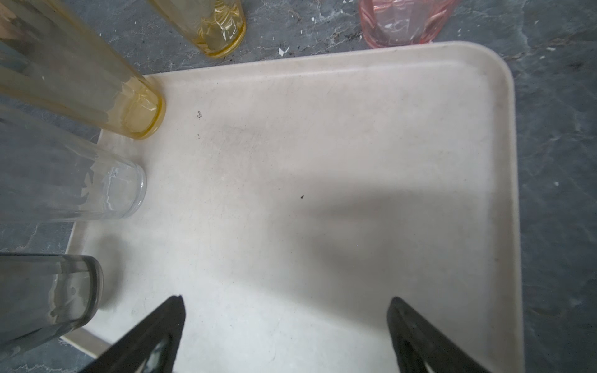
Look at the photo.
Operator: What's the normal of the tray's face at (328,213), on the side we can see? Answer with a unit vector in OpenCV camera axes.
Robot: [-0.25, -0.21, -0.95]
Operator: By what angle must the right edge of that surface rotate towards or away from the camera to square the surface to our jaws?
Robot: Turn it 18° away from the camera.
